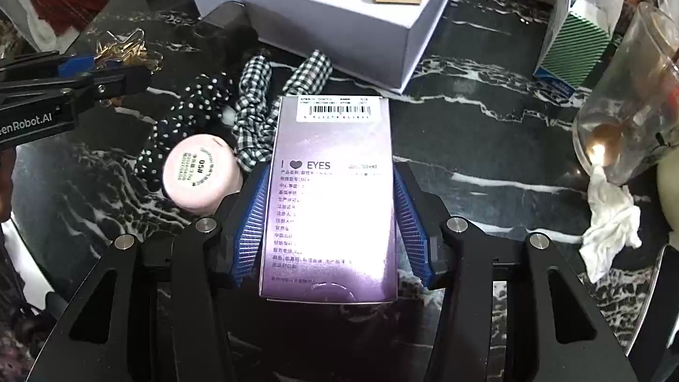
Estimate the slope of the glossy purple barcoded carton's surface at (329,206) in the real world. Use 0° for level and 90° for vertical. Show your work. Normal (right, down, forward): x=0.00, y=-0.28, z=-0.96
Up: x=-0.06, y=-0.31, z=-0.95
Result: 4 degrees
